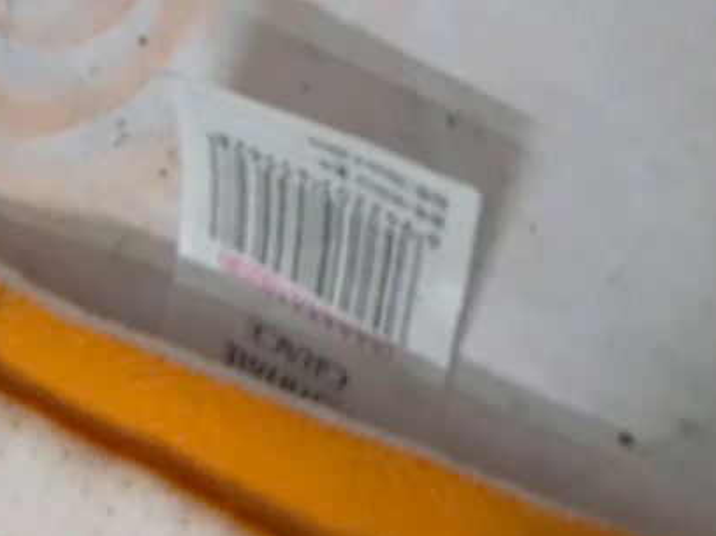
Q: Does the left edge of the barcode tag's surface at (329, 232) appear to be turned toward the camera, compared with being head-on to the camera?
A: No
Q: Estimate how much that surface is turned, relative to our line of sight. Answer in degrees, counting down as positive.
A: 20
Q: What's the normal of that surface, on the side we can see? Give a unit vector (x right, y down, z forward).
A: (-0.50, 0.32, -0.81)
